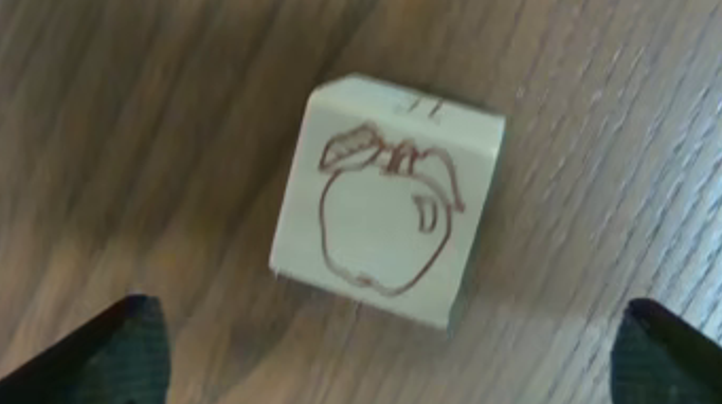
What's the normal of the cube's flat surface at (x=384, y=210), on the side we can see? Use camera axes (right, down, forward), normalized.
(-0.23, 0.25, -0.94)

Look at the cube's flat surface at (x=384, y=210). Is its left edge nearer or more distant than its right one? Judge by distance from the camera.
more distant

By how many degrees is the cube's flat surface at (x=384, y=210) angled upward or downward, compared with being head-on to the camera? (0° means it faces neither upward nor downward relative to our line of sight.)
down by 15 degrees

